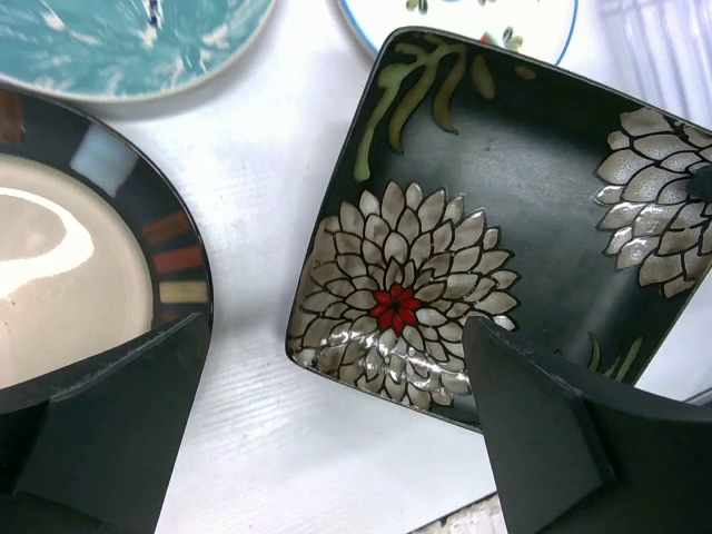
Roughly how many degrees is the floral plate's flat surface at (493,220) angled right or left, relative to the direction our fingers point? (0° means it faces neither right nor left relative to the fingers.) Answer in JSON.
{"direction": "left", "degrees": 5}
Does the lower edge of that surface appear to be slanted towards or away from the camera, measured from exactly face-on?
Away
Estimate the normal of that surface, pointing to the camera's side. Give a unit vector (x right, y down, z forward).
(-0.08, 0.34, -0.94)
